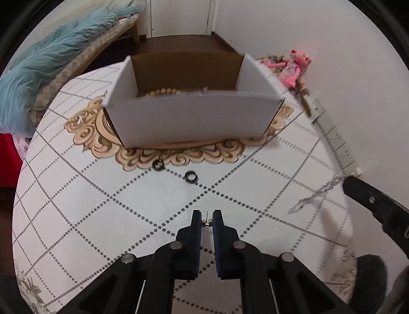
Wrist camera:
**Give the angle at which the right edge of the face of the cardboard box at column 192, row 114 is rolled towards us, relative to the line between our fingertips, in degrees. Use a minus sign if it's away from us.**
-10

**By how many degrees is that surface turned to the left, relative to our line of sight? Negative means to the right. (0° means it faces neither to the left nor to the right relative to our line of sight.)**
-10

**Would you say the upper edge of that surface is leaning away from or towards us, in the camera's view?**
towards us

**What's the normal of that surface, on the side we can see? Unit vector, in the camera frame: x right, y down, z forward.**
[0.17, 0.85, -0.50]

